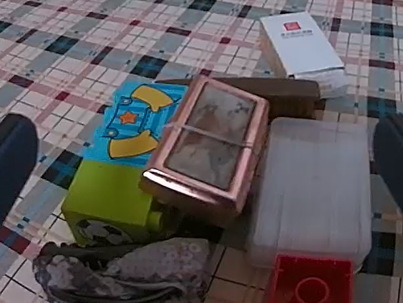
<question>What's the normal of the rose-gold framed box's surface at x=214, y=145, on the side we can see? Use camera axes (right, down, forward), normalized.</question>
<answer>[0.23, -0.61, -0.76]</answer>
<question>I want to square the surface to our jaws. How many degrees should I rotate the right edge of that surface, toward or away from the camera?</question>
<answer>turn it 13 deg toward the camera</answer>
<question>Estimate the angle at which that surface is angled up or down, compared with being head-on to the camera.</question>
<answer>40 deg up</answer>
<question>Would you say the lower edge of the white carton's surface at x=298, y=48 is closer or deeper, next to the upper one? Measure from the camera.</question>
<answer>closer</answer>
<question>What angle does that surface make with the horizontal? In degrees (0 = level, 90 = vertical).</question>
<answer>1 deg</answer>
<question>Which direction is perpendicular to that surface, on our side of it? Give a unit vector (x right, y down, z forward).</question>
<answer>[-0.03, -0.66, -0.75]</answer>
